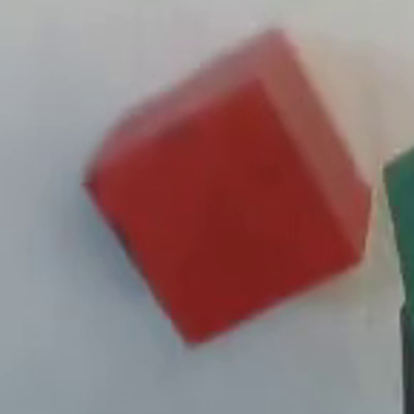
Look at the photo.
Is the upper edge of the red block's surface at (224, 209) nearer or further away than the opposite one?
Nearer.
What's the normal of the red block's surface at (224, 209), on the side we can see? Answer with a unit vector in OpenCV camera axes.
[-0.12, 0.34, -0.93]
